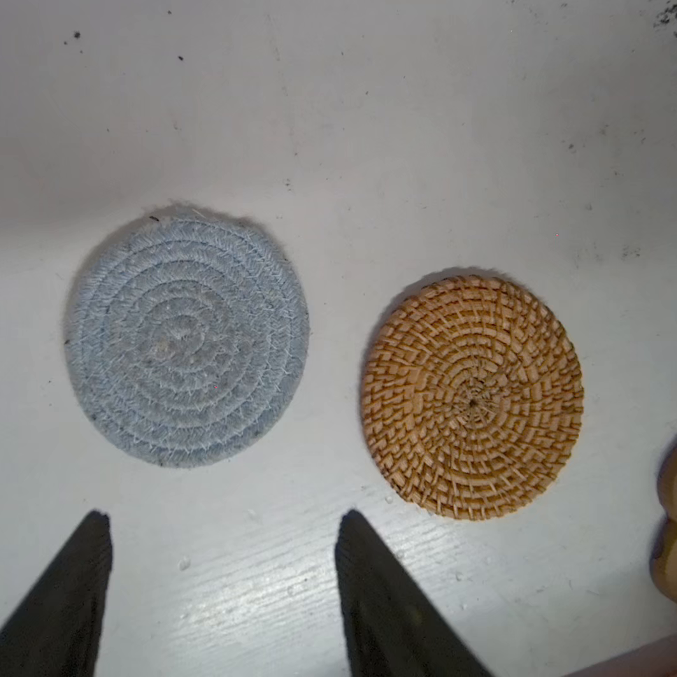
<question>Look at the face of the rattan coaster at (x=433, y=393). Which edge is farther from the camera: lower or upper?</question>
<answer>Lower.</answer>
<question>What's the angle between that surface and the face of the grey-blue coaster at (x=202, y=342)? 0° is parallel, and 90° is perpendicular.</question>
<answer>4 degrees.</answer>
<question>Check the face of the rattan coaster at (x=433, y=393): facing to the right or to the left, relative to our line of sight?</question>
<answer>Right.</answer>
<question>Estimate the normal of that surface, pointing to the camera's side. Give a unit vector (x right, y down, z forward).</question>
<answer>x=0.34, y=0.13, z=-0.93</answer>
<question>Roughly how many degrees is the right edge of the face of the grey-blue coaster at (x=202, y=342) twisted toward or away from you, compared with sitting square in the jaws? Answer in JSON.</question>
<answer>{"direction": "away", "degrees": 8}</answer>
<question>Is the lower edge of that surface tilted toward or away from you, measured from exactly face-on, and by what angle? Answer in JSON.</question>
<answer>{"direction": "away", "degrees": 6}</answer>
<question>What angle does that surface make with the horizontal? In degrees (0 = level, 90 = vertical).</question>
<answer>4 degrees.</answer>
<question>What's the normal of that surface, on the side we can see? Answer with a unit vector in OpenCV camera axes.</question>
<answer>x=0.39, y=0.08, z=-0.92</answer>
